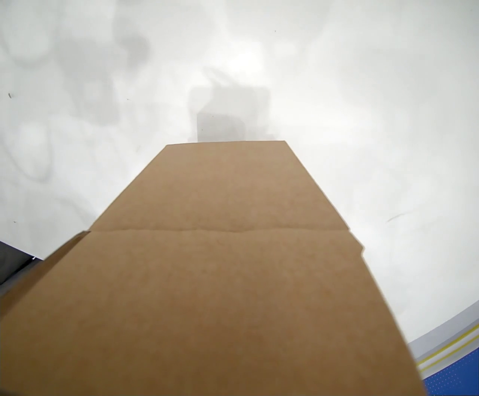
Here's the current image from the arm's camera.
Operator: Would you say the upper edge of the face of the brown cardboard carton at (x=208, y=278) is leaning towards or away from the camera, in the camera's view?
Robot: Away
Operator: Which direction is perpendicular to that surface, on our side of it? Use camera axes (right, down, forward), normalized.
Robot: [0.01, -0.84, -0.55]
